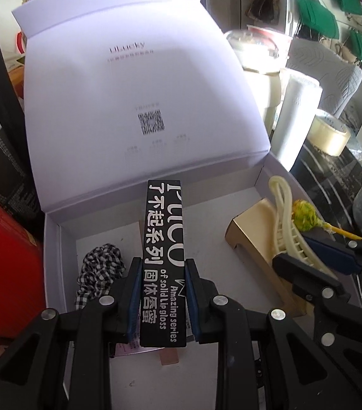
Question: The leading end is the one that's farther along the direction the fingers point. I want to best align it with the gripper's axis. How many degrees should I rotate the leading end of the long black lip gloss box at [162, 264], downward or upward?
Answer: Turn it 40 degrees down

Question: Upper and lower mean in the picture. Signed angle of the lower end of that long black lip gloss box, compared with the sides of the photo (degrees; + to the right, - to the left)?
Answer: 0

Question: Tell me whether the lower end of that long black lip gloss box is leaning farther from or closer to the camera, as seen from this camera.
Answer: Closer

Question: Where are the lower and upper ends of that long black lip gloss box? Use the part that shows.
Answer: [162, 347] and [163, 180]

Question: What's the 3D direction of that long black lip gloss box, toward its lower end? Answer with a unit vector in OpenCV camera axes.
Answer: (0.05, 0.80, -0.60)

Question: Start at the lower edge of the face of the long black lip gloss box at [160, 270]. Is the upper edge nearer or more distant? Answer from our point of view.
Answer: More distant

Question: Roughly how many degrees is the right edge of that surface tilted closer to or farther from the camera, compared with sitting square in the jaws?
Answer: 1 degree closer

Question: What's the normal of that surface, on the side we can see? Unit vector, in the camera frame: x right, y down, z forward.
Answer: (0.08, -0.60, -0.80)

